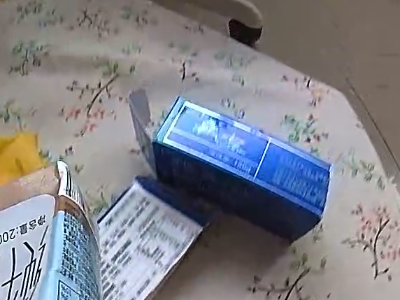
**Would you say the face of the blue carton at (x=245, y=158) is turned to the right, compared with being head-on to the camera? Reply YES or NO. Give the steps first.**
Normal (right, down, forward): x=0.09, y=-0.59, z=-0.80
Result: YES

